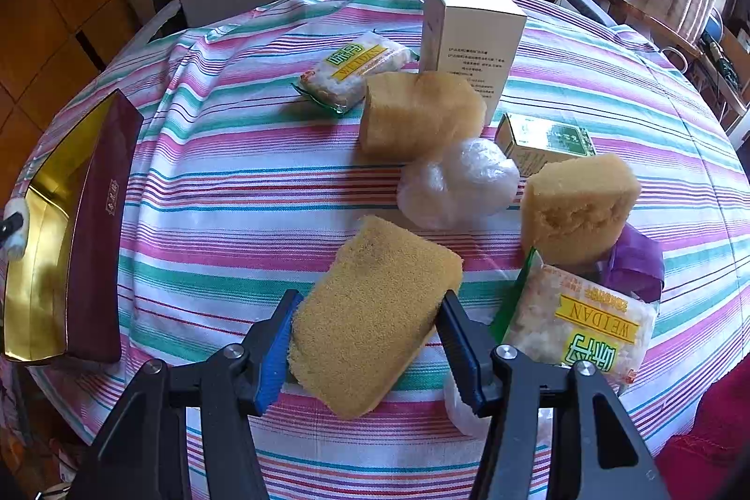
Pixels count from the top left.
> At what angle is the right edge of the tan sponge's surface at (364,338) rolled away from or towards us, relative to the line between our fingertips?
towards us by 2 deg
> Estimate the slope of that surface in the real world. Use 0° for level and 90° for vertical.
2 deg
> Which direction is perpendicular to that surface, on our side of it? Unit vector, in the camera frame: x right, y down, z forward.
x=-0.01, y=-0.34, z=-0.94
